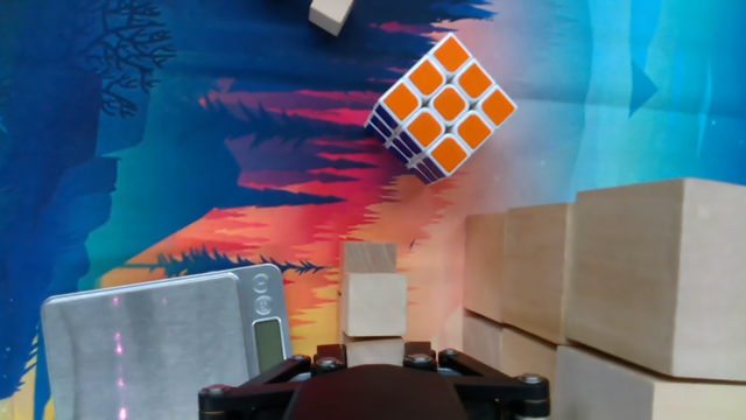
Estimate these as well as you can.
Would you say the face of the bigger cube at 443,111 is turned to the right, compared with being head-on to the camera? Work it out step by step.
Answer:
Normal (right, down, forward): [0.15, -0.03, -0.99]
Result: yes
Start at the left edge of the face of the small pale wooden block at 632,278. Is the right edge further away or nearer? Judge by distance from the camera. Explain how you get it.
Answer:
Normal (right, down, forward): [-0.98, -0.09, -0.18]
Result: nearer
